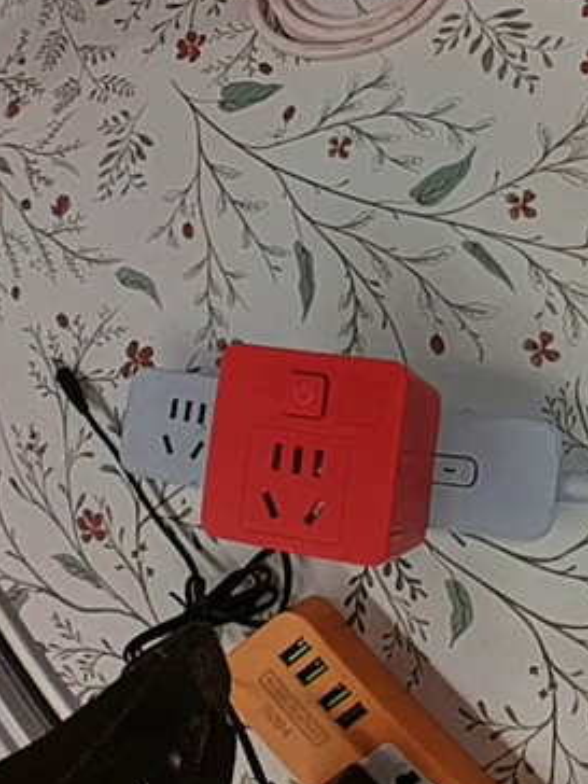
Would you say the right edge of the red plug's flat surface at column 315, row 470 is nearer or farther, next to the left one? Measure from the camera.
Nearer
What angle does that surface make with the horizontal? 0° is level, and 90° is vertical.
1°
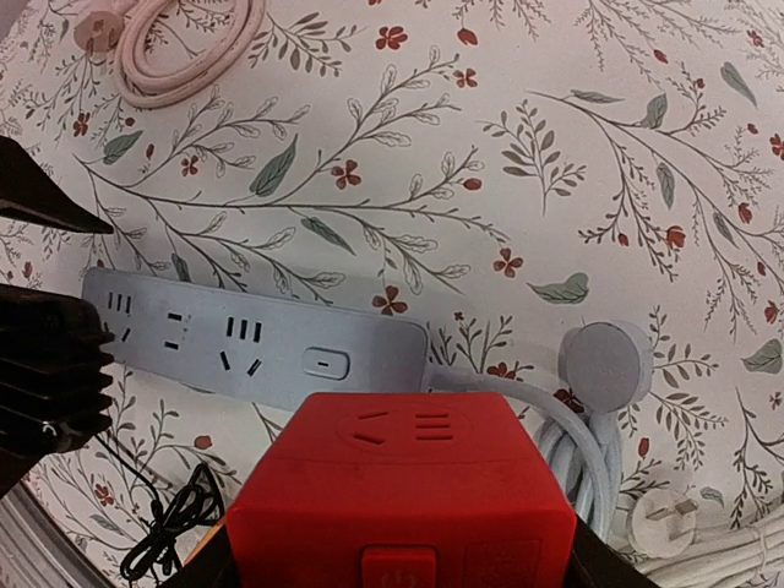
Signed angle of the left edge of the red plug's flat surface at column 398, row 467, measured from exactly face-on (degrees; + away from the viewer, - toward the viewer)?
0
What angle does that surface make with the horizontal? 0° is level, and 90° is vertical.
81°
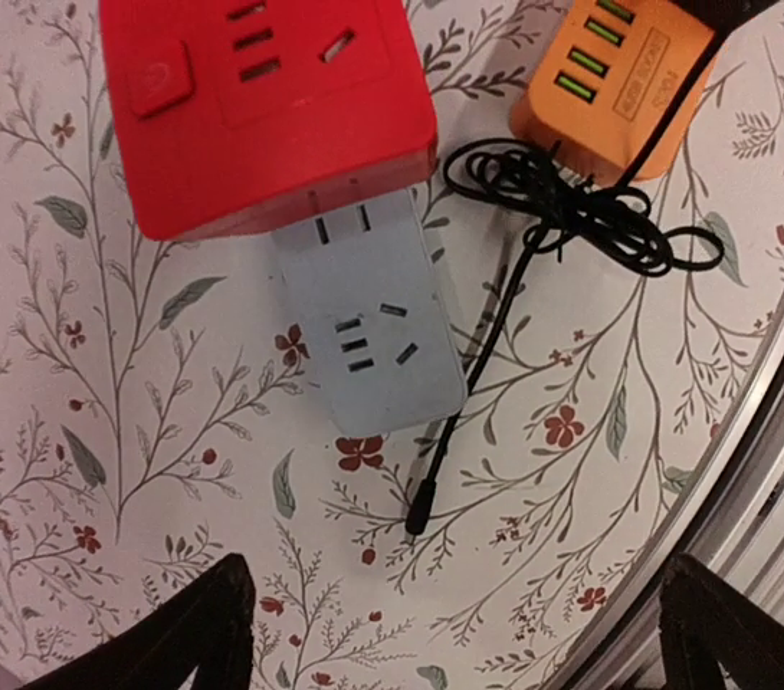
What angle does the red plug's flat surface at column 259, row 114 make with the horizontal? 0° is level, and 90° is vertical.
3°
